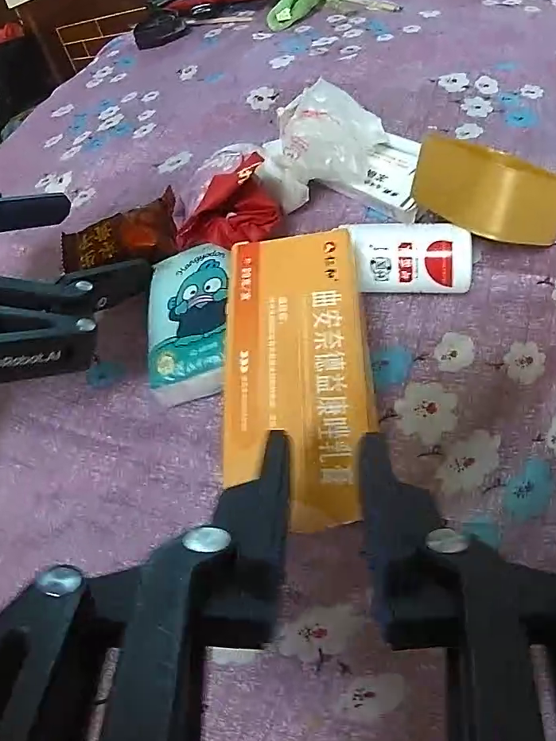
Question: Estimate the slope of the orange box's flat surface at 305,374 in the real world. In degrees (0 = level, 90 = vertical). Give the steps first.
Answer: Normal (right, down, forward): x=-0.20, y=-0.38, z=-0.90
Up: x=-0.24, y=-0.51, z=-0.83
Result: 9 degrees

